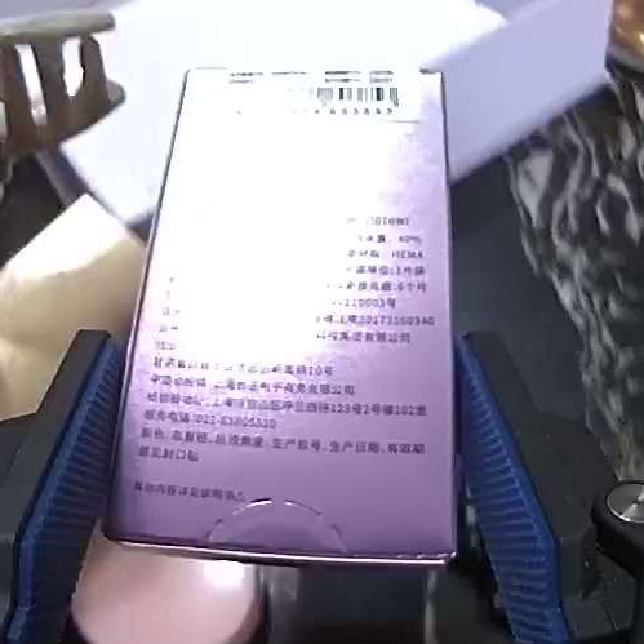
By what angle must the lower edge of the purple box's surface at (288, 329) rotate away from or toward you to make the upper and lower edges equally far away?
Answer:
turn it 24° away from me
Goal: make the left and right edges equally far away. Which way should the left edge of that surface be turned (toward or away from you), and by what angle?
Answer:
turn it 4° toward me
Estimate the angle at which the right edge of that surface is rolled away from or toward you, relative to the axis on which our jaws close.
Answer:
4° toward
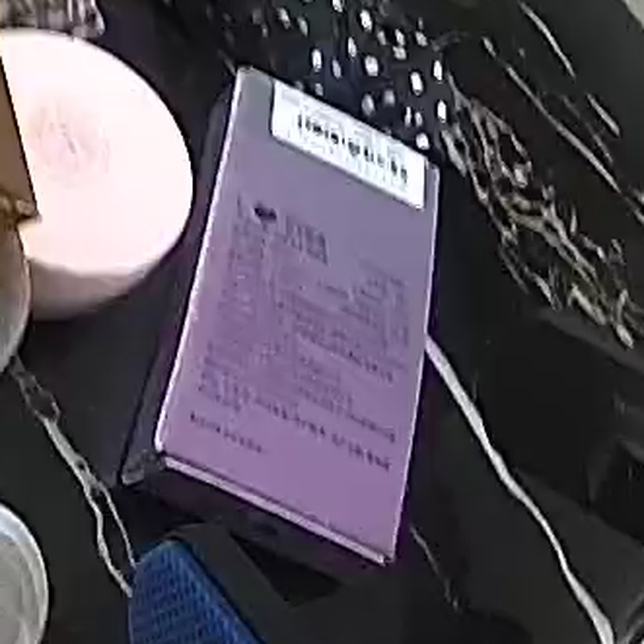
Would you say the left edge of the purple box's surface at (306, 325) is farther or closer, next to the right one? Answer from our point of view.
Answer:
closer
